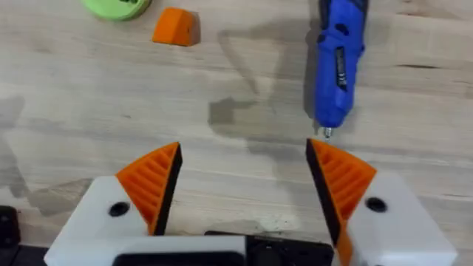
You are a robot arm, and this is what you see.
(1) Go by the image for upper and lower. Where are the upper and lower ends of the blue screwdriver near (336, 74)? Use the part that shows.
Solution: (346, 0) and (326, 140)
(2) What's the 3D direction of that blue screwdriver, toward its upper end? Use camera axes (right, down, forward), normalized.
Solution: x=0.05, y=-0.96, z=-0.26
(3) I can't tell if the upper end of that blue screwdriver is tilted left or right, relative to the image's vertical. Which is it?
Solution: right
